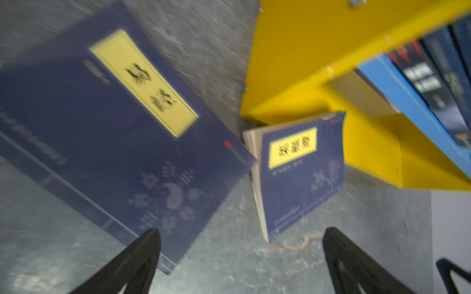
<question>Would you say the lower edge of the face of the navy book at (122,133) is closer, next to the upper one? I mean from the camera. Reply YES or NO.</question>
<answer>YES</answer>
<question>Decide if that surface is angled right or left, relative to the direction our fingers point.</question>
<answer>Right.</answer>
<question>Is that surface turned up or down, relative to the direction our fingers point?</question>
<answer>Up.</answer>
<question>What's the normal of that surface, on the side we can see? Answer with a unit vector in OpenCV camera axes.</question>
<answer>(0.44, -0.08, -0.90)</answer>
